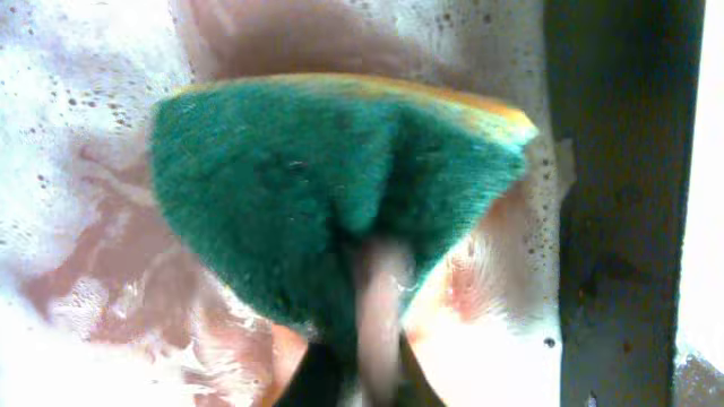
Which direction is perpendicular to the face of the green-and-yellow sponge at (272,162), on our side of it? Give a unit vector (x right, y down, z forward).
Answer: (-0.10, 0.17, -0.98)
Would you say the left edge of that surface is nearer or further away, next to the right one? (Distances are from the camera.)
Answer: further away
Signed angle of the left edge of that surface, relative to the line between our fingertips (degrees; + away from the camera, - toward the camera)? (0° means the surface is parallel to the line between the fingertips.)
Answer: 5
